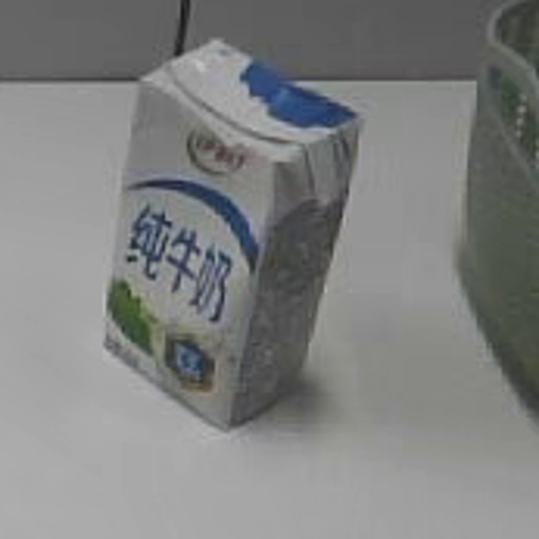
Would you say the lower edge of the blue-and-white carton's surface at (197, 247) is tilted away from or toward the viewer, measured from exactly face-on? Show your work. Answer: Normal (right, down, forward): [-0.70, 0.25, -0.67]
Result: Away from the viewer.
